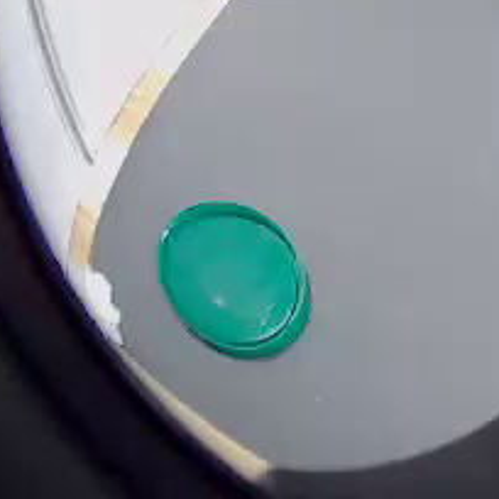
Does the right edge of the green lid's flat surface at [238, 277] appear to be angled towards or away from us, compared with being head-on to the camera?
towards
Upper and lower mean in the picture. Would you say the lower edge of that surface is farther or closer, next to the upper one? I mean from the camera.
closer
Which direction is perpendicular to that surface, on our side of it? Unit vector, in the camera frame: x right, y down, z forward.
(-0.37, -0.64, -0.68)
